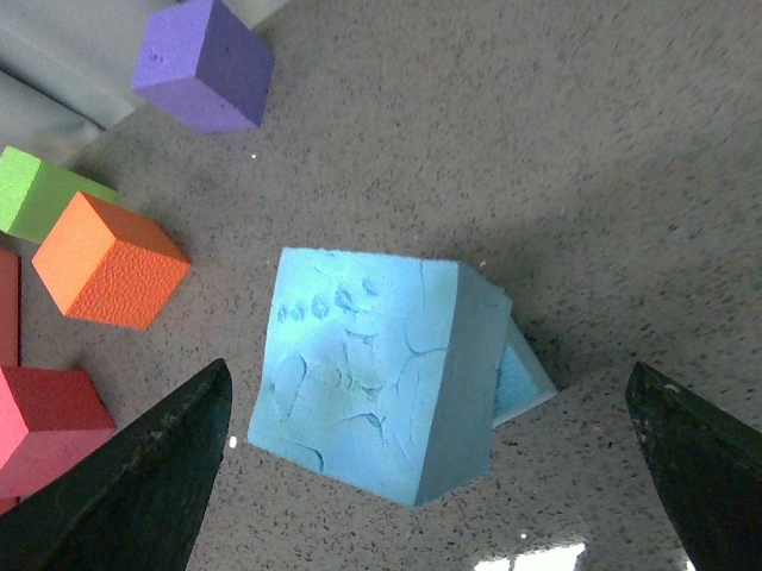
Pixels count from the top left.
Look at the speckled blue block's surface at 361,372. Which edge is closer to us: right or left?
the right edge

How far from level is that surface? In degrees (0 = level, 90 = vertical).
2 degrees

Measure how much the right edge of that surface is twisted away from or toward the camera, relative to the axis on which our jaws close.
25 degrees toward the camera

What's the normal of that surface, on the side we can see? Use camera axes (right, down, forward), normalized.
x=-0.40, y=-0.27, z=-0.88

